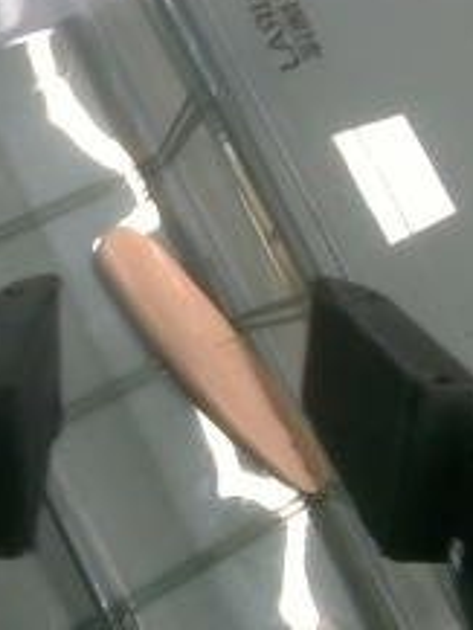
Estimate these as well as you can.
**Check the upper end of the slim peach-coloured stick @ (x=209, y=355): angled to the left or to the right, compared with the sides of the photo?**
to the left

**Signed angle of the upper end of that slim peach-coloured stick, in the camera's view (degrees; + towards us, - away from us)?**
6

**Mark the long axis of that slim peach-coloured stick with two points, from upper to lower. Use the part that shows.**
(x=108, y=233) and (x=318, y=488)

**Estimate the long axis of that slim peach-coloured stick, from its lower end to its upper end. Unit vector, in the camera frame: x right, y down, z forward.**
x=-0.63, y=-0.77, z=-0.08

